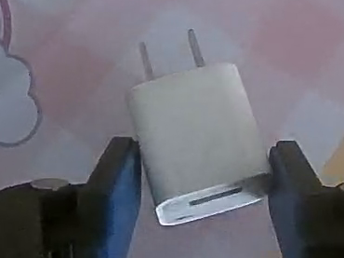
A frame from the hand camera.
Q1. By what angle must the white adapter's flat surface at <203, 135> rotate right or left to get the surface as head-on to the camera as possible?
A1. turn it 1 degree right

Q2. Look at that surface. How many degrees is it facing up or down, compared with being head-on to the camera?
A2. 20 degrees up

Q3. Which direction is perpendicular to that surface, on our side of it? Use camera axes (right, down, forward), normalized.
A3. (-0.06, -0.34, -0.94)

